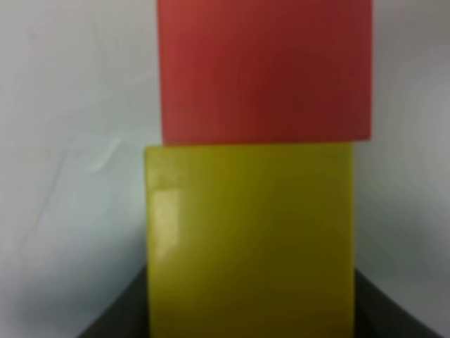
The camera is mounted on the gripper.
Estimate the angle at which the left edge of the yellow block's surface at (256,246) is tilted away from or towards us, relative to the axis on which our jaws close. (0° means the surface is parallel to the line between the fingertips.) Away from us by 3 deg
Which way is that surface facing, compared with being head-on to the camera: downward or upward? Downward
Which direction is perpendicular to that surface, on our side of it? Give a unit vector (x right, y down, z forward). x=-0.02, y=0.11, z=-0.99
